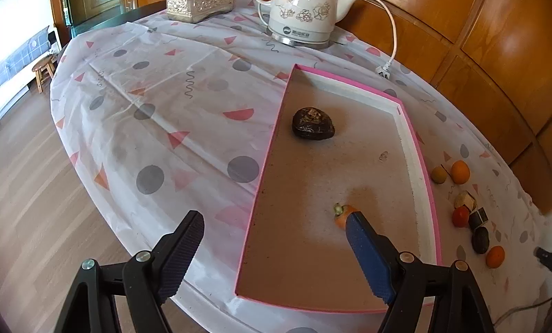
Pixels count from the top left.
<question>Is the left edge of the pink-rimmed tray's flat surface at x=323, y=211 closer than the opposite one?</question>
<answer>Yes</answer>
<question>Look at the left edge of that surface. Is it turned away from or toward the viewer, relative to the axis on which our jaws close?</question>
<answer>Toward the viewer</answer>
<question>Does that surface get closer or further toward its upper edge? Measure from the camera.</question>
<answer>Further</answer>
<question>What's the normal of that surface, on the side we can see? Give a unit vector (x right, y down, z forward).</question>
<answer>x=0.18, y=-0.55, z=-0.82</answer>
